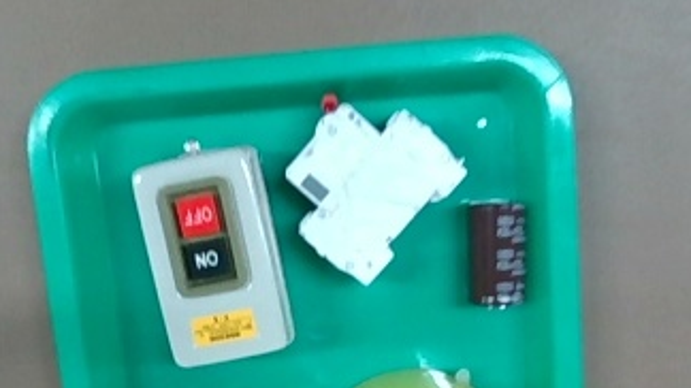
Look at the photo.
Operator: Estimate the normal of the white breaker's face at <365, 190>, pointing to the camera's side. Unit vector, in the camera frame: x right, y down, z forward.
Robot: x=0.04, y=0.02, z=-1.00
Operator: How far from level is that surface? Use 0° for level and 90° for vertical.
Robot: 1°.
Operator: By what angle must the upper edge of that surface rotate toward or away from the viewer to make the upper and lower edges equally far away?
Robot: Turn it 1° away from the viewer.
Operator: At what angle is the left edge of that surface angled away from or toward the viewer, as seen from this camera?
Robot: 4° toward the viewer.
